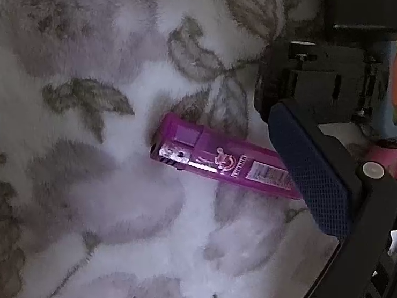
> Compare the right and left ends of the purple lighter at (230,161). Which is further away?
The right end.
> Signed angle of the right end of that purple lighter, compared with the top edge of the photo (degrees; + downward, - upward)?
20
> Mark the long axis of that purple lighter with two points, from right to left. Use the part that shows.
(306,186) and (156,132)
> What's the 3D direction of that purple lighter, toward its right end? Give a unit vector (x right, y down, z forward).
x=0.84, y=0.36, z=0.41
